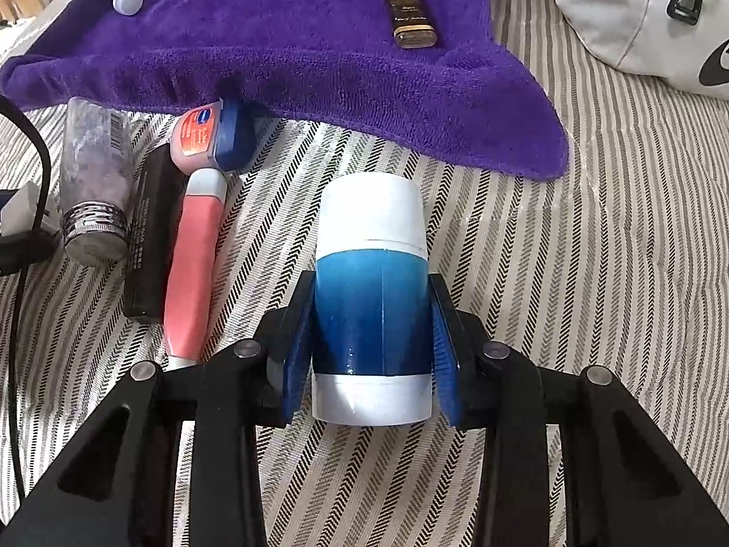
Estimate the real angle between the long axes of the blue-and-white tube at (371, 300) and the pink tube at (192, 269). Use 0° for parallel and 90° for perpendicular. 3 degrees.
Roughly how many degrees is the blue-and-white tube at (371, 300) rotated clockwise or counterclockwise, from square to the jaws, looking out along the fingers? Counterclockwise by 3 degrees.
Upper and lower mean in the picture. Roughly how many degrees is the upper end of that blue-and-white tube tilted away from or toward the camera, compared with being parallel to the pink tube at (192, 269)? Toward the camera by 3 degrees.
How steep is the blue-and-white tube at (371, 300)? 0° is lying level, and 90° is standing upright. 3 degrees.
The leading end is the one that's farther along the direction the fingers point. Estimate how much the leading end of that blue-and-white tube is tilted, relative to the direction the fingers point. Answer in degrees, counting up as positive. 51
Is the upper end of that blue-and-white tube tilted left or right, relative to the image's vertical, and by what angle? Left by 2 degrees.
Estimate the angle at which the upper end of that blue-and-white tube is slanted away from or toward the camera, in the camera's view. Away from the camera by 8 degrees.
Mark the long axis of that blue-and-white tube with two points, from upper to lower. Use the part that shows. (366, 173) and (377, 426)
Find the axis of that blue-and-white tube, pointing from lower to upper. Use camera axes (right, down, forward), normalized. [-0.04, -0.98, 0.19]
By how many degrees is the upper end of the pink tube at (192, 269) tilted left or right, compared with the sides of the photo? Right by 8 degrees.
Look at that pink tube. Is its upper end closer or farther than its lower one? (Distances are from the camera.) Farther.
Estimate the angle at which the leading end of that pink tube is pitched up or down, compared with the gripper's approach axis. Up by 48 degrees.
